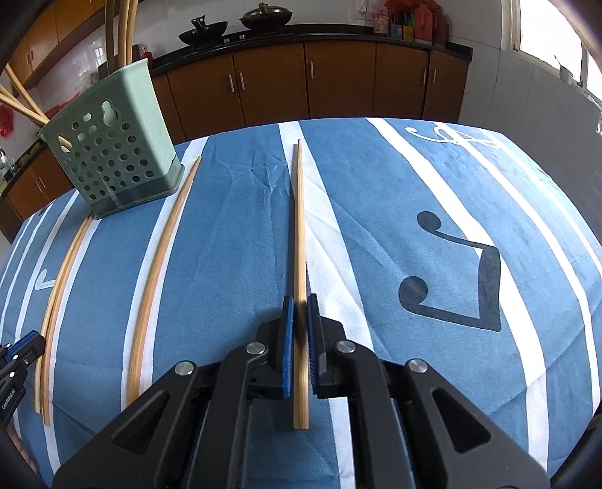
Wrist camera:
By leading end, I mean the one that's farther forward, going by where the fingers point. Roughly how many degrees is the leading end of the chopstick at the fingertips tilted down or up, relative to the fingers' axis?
up by 36 deg
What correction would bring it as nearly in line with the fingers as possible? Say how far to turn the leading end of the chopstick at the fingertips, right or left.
turn it right by 1 deg
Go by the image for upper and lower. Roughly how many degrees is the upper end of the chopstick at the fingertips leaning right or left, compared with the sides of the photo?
0 deg
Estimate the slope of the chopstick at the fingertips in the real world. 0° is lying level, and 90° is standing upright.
0 deg
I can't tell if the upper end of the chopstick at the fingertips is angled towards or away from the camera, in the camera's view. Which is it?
away
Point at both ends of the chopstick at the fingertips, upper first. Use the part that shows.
[299, 139] and [301, 429]
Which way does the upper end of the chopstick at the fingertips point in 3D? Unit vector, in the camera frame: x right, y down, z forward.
(-0.01, -0.78, 0.63)
